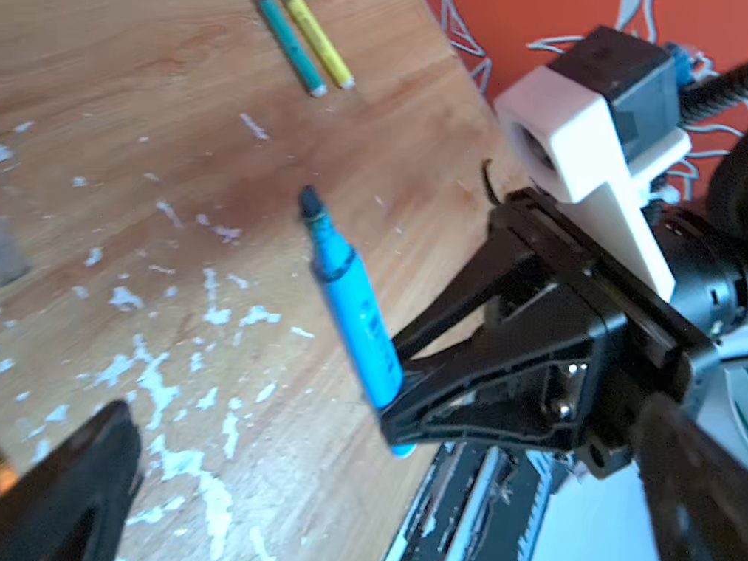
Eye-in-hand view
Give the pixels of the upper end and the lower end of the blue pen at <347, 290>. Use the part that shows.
<304, 188> and <394, 401>
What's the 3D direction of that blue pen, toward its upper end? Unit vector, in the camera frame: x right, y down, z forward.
(-0.29, -0.68, -0.67)
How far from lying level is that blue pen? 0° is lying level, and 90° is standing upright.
27°
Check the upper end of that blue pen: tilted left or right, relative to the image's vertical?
left
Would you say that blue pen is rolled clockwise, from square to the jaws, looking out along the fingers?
no
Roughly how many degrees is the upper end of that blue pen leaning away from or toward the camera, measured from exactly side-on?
toward by 44°
